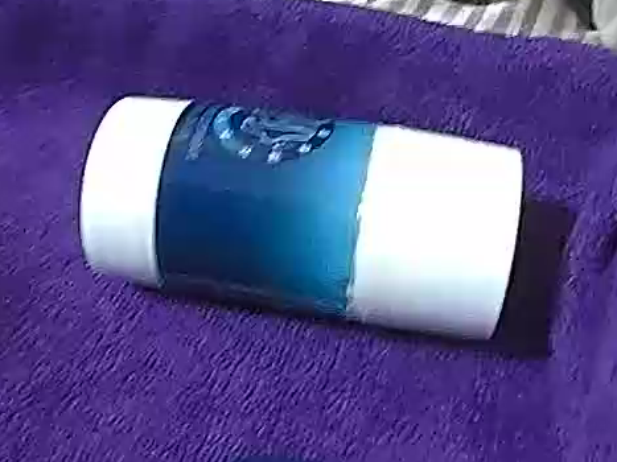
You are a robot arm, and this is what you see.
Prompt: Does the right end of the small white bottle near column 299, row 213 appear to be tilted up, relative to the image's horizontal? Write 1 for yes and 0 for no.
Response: 0

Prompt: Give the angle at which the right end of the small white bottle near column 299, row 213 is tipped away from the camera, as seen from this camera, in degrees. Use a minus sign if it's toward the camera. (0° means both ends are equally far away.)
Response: -9

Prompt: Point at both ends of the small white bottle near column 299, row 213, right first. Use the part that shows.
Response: column 513, row 265 and column 84, row 168

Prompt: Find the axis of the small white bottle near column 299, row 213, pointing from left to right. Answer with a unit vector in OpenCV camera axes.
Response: x=0.97, y=0.22, z=-0.13

